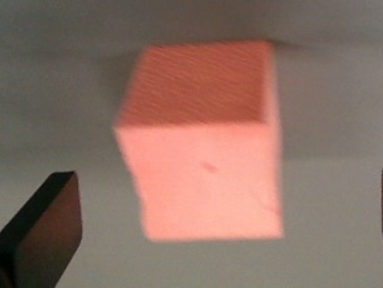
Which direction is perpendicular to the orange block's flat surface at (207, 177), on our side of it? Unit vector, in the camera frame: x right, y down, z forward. (-0.16, 0.64, -0.75)
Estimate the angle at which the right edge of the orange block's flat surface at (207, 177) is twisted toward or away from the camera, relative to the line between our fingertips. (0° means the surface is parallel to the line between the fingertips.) 3° toward the camera
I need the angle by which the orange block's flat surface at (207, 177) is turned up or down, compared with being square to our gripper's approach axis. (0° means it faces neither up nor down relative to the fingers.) 17° down
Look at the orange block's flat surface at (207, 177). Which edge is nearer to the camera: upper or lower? the upper edge
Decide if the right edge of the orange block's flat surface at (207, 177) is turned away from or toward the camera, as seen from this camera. toward the camera
